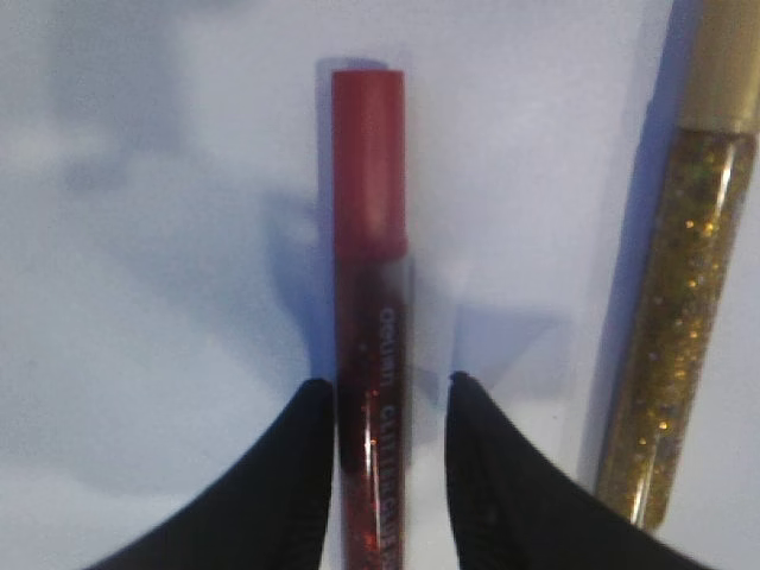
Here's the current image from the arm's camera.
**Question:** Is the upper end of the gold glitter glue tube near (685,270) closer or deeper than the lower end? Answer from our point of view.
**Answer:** closer

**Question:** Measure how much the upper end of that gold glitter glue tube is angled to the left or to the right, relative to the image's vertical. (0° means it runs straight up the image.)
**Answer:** 12 deg right

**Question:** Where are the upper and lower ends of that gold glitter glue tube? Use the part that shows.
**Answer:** (741,0) and (632,523)

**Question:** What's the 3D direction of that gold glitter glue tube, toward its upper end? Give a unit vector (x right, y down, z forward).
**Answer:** x=0.04, y=-0.94, z=-0.34

